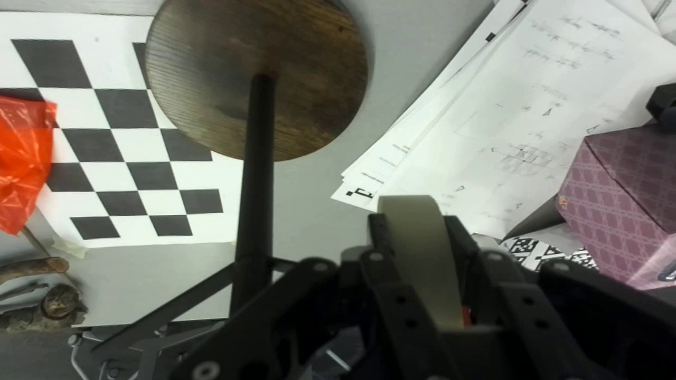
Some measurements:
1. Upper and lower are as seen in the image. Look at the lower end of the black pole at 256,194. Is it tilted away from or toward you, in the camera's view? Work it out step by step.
Ends: lower 250,315; upper 261,74
Axis, upper to lower (right, down, forward): (0.11, 0.72, -0.68)
Result: toward me
